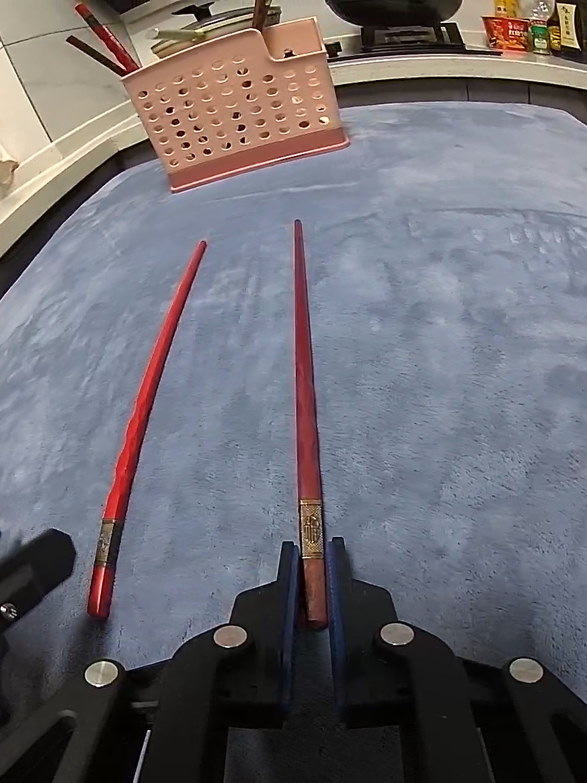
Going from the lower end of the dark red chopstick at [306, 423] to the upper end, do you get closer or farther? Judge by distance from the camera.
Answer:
farther
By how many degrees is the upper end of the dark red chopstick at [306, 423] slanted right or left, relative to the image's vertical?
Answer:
3 degrees left
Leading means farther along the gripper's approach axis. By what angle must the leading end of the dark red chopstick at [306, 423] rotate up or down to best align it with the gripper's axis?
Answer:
turn it 42 degrees down
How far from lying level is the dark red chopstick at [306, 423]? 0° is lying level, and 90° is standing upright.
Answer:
1 degree
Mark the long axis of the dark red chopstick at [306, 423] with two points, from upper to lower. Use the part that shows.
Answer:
[298, 220] and [316, 628]
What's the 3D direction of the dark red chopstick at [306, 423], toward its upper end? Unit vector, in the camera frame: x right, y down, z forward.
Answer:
[-0.02, -0.75, 0.66]
